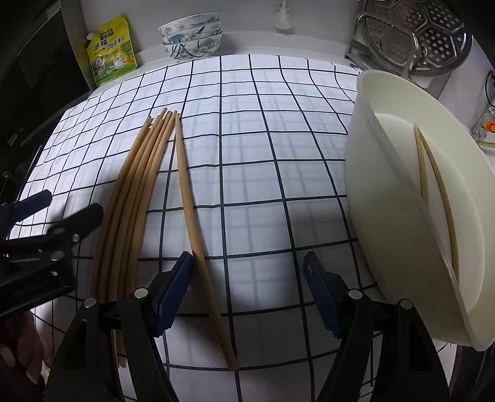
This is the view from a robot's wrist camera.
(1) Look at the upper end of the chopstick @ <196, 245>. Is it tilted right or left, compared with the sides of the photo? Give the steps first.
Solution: Ends: upper <177, 114>; lower <234, 370>
Result: left
